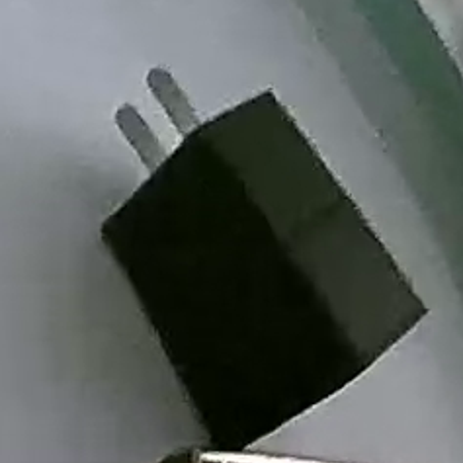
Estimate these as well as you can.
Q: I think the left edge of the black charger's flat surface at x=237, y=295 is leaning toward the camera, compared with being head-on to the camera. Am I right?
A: No.
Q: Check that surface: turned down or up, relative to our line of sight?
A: Down.
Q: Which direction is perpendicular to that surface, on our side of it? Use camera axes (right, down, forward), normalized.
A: x=-0.59, y=0.29, z=-0.76
